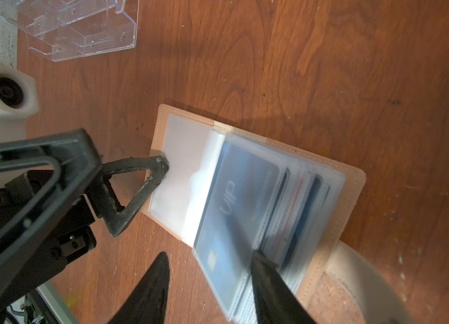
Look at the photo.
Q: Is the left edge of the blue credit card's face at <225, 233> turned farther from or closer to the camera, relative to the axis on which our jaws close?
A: Farther
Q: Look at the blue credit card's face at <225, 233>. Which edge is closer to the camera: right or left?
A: Right
